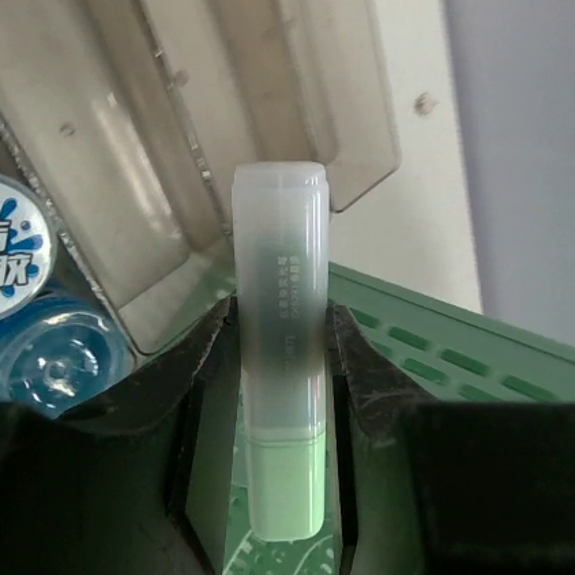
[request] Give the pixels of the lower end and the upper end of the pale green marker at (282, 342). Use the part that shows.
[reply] (288, 540) and (277, 162)
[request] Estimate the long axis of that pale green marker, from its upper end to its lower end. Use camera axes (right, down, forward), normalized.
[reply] [0.02, 0.94, 0.35]
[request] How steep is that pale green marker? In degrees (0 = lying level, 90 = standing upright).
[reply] 4°
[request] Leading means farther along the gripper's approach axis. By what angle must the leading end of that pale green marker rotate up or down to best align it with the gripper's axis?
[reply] Turn it down by 56°
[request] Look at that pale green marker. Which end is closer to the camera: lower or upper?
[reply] Upper
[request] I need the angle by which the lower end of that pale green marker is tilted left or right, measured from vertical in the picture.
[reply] Right by 2°
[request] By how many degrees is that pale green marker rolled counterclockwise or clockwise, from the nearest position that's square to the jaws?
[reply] Counterclockwise by 1°
